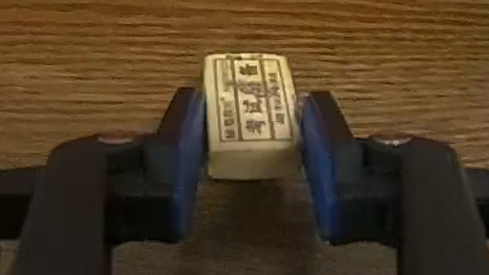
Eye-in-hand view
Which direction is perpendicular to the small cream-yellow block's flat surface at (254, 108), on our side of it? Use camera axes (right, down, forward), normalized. [0.03, -0.75, -0.67]
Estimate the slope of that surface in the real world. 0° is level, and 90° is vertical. 11°
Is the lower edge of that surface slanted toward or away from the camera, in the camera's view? toward the camera
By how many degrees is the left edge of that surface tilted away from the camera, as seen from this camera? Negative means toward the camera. -3
